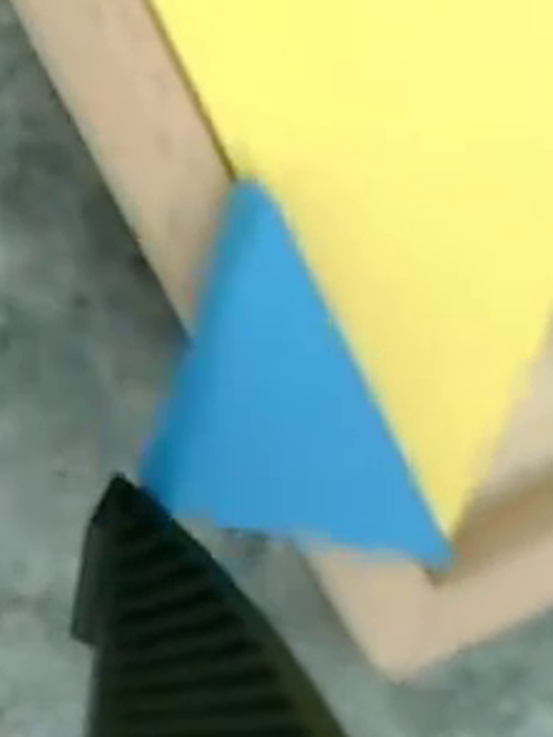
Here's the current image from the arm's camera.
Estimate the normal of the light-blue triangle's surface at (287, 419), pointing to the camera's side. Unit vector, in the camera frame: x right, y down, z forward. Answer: (0.39, 0.39, -0.83)
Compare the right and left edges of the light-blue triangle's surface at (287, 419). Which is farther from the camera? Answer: the right edge
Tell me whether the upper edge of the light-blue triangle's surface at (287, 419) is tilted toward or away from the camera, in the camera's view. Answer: toward the camera
